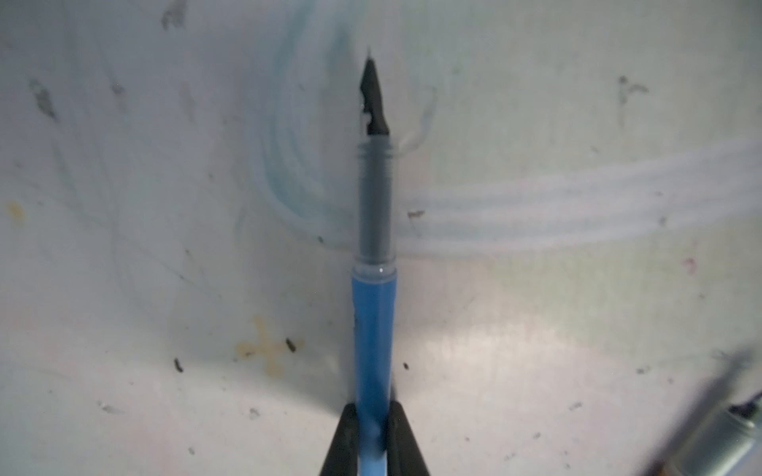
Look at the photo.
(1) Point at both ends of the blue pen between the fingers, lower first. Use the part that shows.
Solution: (x=371, y=475) and (x=376, y=55)
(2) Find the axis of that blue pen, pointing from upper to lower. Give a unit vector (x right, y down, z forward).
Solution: [-0.01, 0.99, 0.17]
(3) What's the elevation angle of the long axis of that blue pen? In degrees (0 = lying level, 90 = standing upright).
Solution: 8 deg
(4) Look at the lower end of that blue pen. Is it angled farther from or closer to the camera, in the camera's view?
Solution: farther
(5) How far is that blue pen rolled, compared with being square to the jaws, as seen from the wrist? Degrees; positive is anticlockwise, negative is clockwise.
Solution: 0
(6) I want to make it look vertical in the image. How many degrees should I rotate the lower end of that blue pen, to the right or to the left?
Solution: turn it 1 deg right
